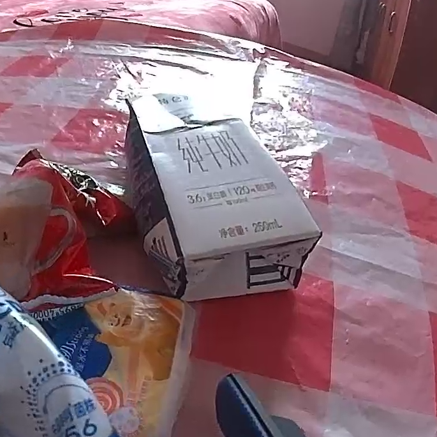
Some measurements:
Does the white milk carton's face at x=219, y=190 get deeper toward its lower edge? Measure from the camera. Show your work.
Normal (right, down, forward): (0.05, -0.72, -0.69)
Result: No
